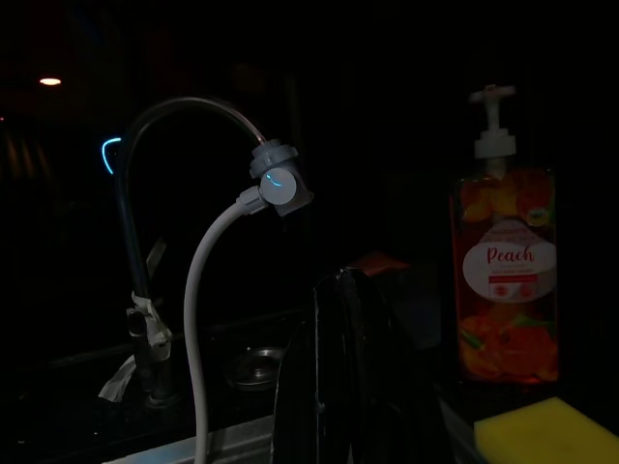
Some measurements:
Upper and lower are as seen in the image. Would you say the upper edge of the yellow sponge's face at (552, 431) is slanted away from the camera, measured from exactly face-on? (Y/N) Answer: Y
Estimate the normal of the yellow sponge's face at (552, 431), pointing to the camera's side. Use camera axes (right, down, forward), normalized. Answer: [-0.18, -0.96, -0.23]
